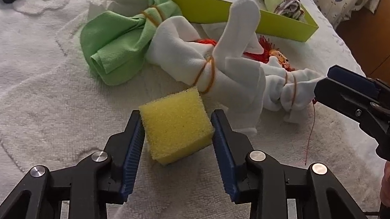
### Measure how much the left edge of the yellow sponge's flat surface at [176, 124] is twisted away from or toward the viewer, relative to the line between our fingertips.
4° toward.

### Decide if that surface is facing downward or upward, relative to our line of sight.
Up.

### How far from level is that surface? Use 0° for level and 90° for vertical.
16°.

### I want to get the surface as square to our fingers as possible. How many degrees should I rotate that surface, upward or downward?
Turn it 45° down.

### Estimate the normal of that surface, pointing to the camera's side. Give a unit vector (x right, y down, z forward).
x=0.16, y=-0.28, z=-0.95

